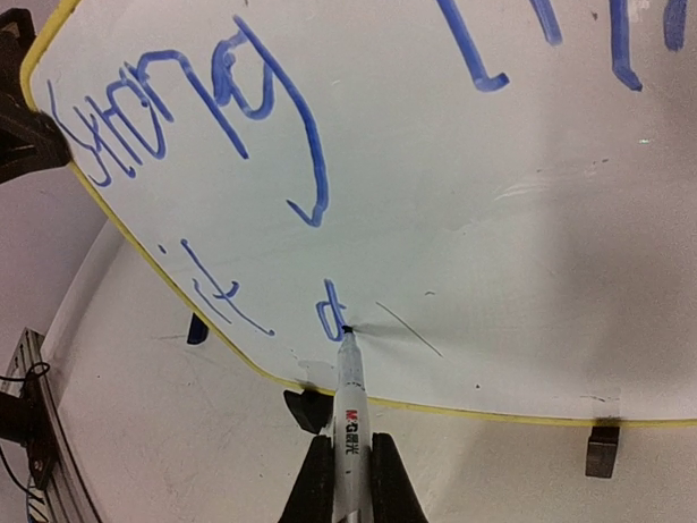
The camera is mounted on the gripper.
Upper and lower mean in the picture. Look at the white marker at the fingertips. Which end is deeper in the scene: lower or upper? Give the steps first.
Ends: upper column 348, row 327; lower column 354, row 522
Axis, lower to upper (right, down, forward): x=-0.01, y=-0.42, z=0.91
Result: the upper end

